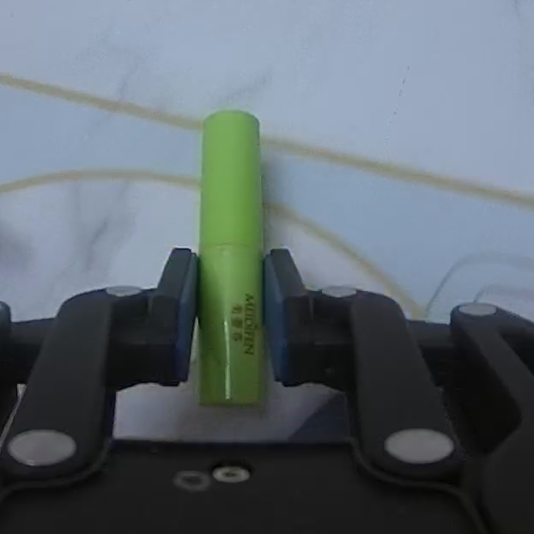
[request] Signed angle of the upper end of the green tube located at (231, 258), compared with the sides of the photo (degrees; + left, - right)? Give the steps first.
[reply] Ends: upper (230, 111); lower (231, 404)
Result: 0
